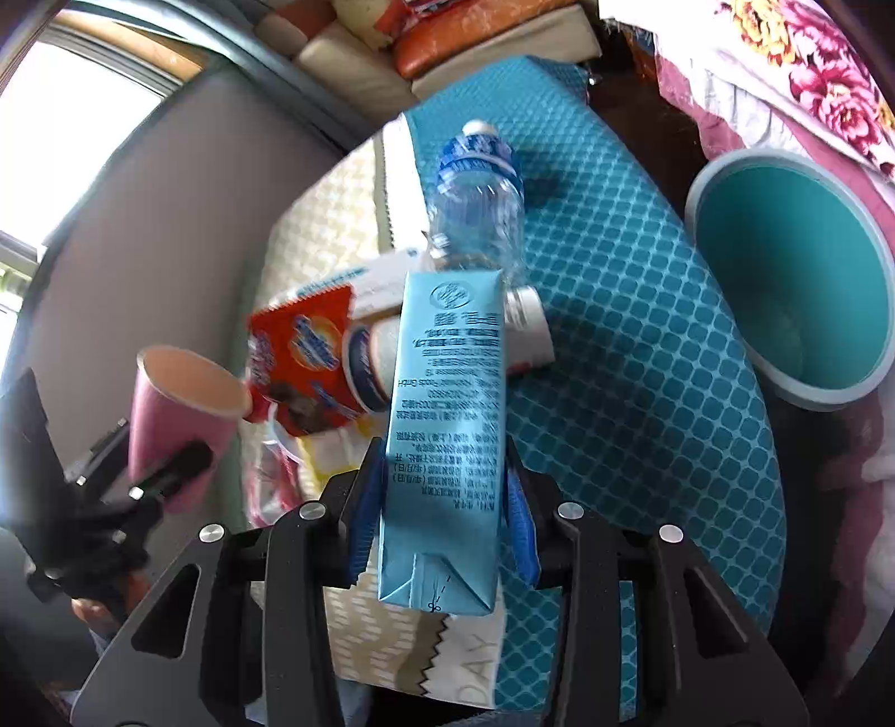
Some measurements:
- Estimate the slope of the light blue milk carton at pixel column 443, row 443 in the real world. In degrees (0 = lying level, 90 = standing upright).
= 2°
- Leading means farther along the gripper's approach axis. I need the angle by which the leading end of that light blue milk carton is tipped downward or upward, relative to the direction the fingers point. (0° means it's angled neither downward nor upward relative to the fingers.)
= 58° up
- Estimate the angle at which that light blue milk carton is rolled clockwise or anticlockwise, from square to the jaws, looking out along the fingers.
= 1° clockwise
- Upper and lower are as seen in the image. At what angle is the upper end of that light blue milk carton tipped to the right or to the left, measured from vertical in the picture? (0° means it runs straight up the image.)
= 1° right
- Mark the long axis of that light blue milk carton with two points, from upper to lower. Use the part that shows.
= column 445, row 269 and column 442, row 615
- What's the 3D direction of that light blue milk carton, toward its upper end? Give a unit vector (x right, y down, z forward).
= (0.01, -0.96, 0.29)
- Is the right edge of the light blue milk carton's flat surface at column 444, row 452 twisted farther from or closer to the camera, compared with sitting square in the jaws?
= Closer
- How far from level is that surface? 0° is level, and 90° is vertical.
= 23°
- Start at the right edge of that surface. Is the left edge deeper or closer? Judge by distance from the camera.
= Deeper
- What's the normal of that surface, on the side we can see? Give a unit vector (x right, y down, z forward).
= (-0.18, -0.28, -0.94)
